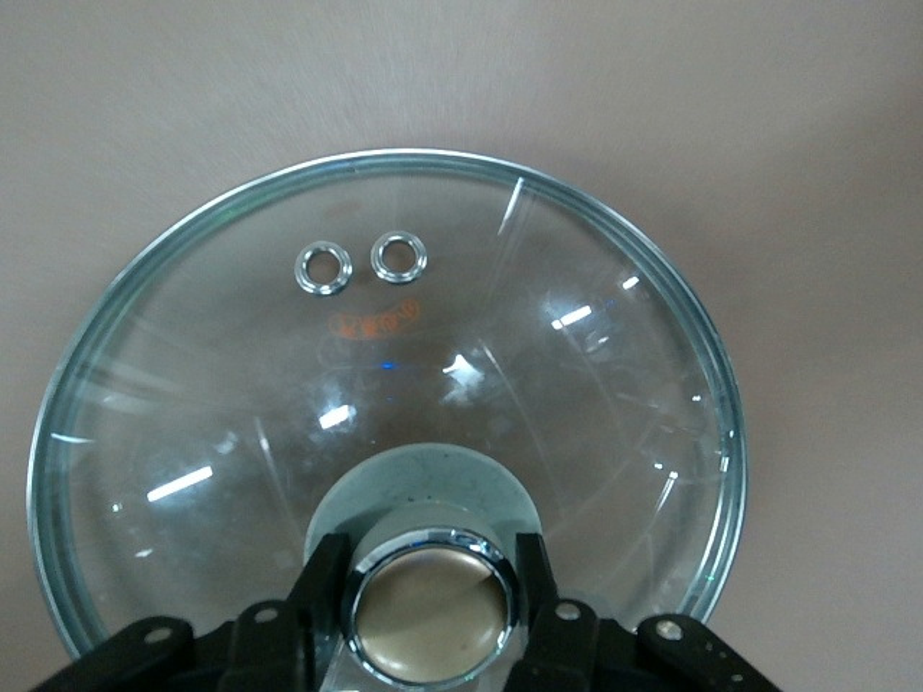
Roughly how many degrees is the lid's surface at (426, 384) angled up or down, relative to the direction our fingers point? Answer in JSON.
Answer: {"direction": "down", "degrees": 8}
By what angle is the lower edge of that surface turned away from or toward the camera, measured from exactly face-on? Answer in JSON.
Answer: {"direction": "away", "degrees": 16}
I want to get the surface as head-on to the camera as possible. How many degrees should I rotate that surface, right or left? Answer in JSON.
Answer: {"turn": "left", "degrees": 5}
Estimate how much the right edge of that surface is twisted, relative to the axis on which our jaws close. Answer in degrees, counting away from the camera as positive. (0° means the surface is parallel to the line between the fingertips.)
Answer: 8
